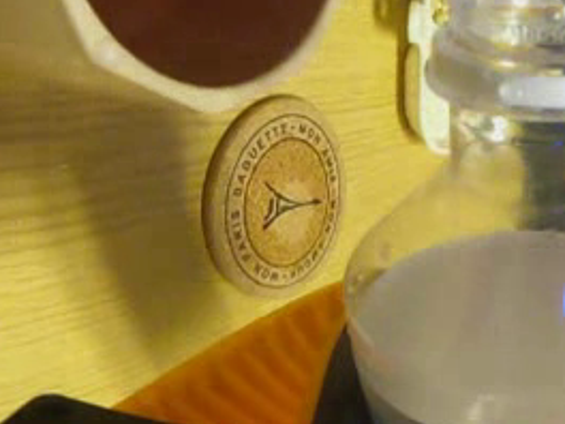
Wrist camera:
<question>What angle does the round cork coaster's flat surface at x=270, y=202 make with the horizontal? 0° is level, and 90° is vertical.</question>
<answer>1 degree.</answer>
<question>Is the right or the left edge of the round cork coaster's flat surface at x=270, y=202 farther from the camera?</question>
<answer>The right edge.</answer>
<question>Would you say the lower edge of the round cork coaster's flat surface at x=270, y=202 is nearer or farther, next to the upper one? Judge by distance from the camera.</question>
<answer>Farther.</answer>
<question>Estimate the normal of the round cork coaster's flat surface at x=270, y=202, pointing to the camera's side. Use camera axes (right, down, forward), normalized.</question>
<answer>(0.79, 0.13, -0.60)</answer>
